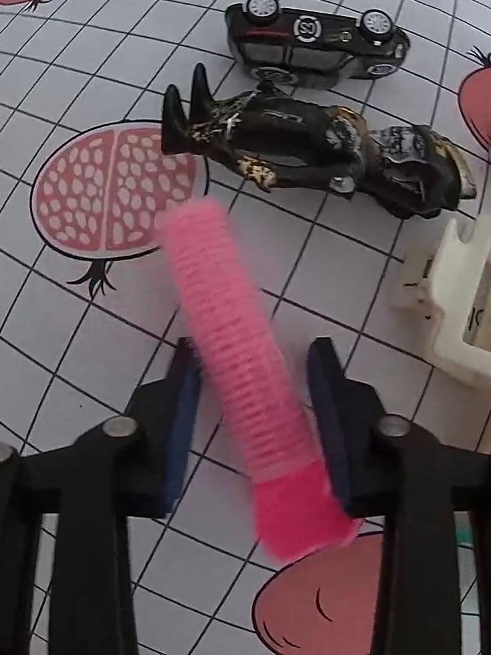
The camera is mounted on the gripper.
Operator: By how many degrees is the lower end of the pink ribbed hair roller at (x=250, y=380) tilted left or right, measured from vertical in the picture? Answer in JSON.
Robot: {"direction": "right", "degrees": 21}
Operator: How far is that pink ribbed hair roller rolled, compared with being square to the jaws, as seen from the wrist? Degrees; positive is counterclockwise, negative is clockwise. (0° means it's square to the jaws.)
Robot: 25
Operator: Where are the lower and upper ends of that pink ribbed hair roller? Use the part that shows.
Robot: (x=321, y=552) and (x=184, y=202)
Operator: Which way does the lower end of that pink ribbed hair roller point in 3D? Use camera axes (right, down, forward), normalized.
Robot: x=0.36, y=0.93, z=-0.13
